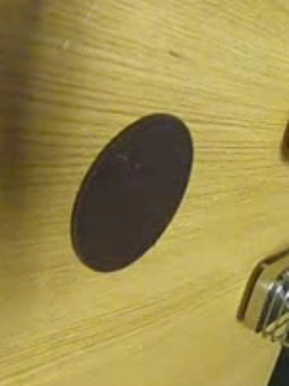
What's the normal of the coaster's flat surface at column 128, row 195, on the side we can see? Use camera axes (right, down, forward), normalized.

[0.73, 0.40, -0.55]

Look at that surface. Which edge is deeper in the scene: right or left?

right

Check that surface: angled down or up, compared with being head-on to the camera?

down

